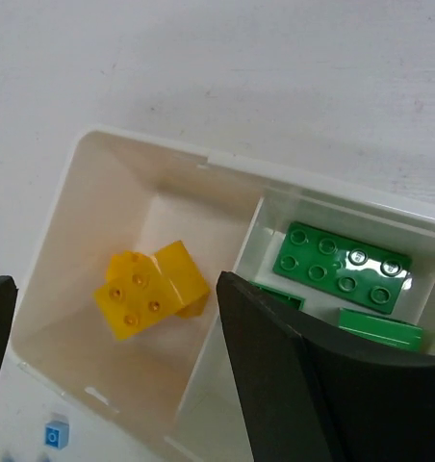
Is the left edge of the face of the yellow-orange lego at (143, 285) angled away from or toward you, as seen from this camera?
away
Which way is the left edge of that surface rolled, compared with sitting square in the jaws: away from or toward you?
away
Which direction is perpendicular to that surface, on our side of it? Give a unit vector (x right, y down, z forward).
x=-0.21, y=-0.25, z=-0.95
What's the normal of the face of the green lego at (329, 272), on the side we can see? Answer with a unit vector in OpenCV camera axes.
x=-0.28, y=-0.12, z=-0.95
